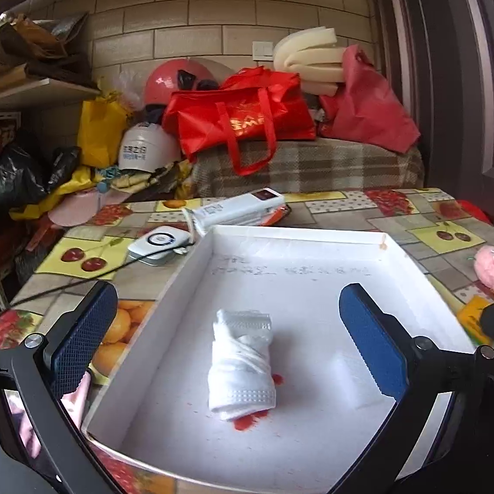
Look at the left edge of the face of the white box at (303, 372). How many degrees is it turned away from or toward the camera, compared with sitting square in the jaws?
2° away
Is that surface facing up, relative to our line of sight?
yes
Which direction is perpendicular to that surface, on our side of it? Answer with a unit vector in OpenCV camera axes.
[0.01, -0.90, -0.44]
